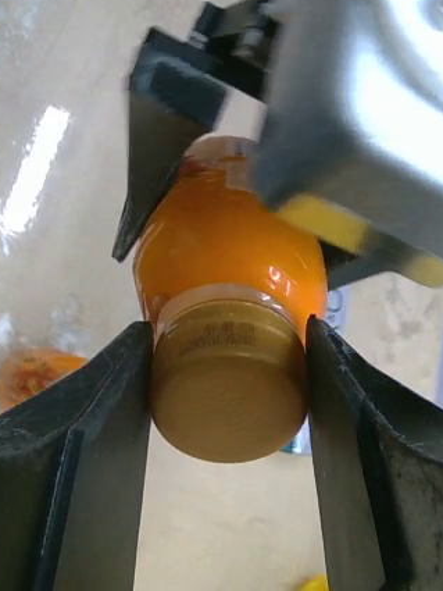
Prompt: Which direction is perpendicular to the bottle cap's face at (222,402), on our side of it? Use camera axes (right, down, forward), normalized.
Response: [0.03, 0.55, -0.84]

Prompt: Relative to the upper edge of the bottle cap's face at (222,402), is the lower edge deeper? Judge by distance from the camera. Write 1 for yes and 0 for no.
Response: 1

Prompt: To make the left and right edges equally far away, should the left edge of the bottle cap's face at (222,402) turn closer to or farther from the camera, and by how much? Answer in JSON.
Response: {"turn": "farther", "degrees": 3}

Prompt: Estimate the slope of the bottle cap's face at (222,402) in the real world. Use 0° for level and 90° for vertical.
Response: 46°

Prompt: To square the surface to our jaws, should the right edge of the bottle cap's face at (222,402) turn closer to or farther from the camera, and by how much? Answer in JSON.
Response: {"turn": "closer", "degrees": 3}

